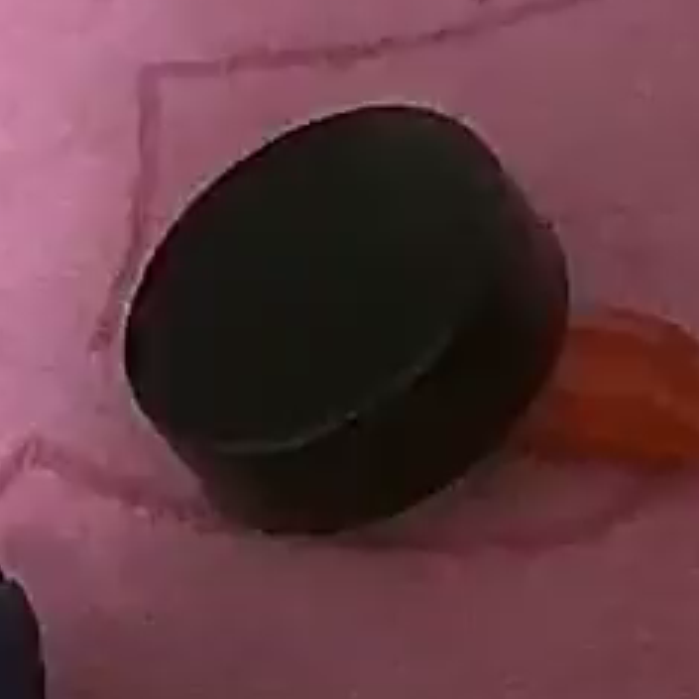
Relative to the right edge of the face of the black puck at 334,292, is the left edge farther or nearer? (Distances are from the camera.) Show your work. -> Normal (right, down, forward): [-0.41, -0.58, -0.70]
Result: farther
